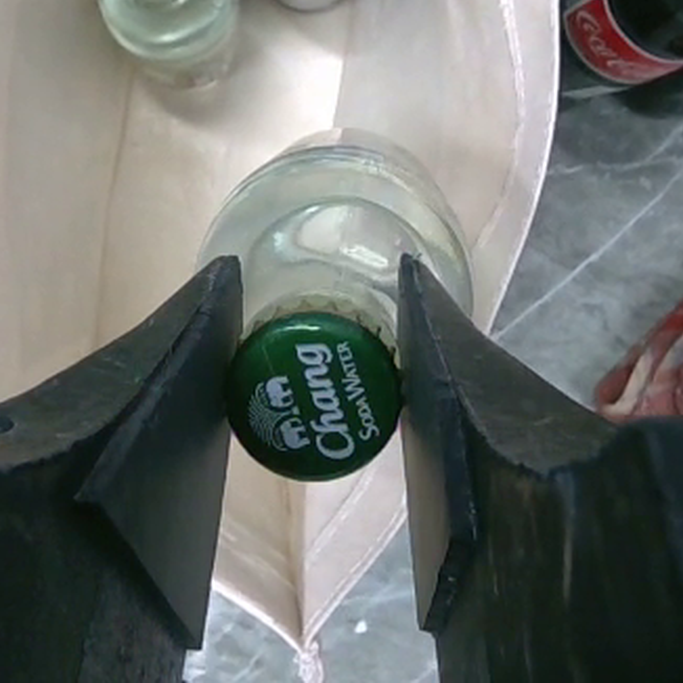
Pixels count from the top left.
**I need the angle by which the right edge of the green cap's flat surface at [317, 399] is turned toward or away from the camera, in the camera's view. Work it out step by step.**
Normal (right, down, forward): x=-0.02, y=0.38, z=-0.93
Result: toward by 3 deg

